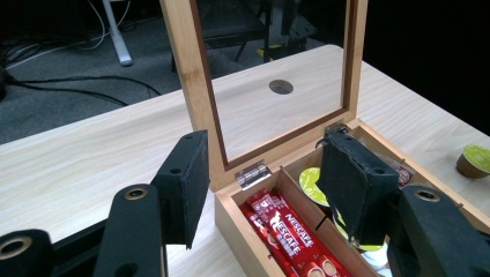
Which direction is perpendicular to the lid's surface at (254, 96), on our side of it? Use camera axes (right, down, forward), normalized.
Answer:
(0.58, 0.37, -0.73)
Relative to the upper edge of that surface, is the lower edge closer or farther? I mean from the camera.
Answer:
Farther.
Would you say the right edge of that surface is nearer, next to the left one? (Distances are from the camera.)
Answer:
No.
